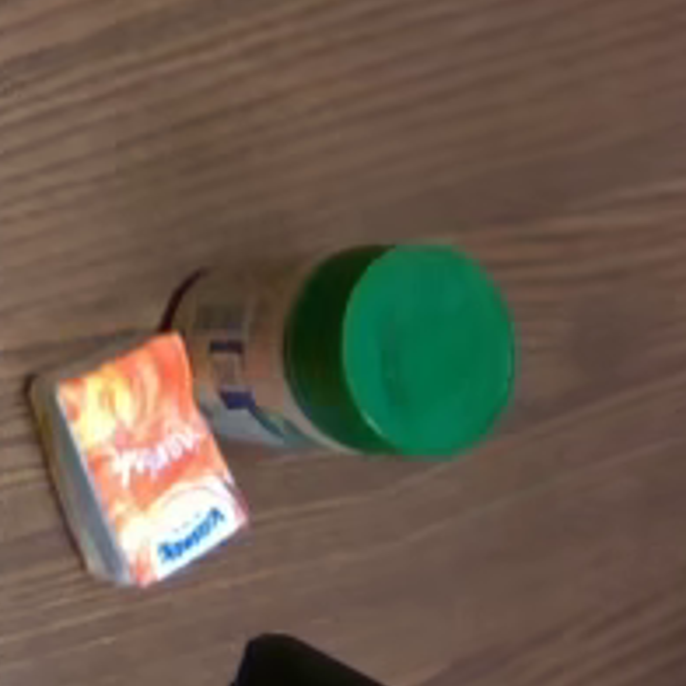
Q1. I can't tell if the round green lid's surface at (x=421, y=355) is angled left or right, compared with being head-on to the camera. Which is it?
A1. Right

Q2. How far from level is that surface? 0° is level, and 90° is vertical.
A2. 1°

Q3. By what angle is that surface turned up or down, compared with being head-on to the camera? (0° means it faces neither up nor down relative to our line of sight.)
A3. 1° up

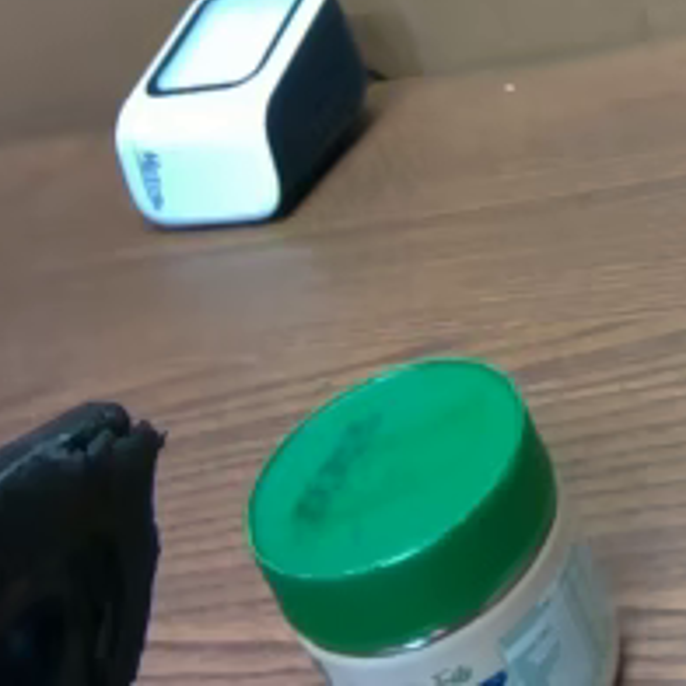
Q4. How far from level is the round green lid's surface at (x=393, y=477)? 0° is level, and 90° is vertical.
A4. 1°

